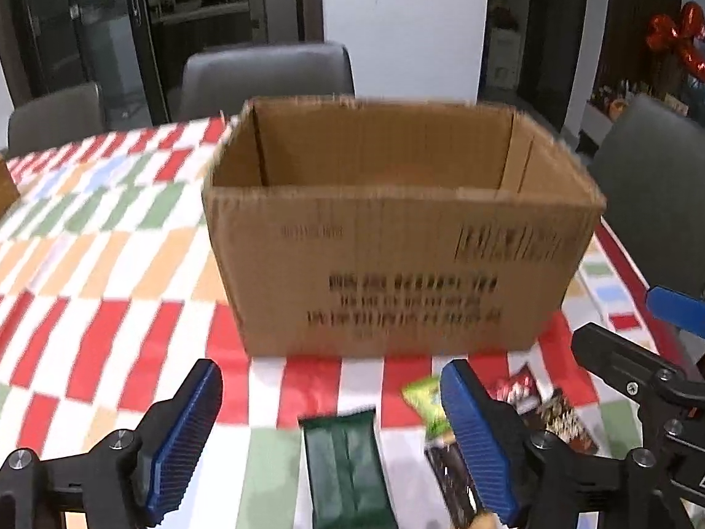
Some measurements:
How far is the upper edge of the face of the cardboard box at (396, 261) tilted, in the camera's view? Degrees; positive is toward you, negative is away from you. 44
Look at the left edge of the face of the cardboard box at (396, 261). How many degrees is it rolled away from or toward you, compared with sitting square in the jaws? Away by 2°
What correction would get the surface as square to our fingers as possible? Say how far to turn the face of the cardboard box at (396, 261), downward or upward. Turn it up by 29°
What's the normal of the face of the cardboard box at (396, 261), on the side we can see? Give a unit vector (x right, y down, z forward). x=0.01, y=0.69, z=-0.72
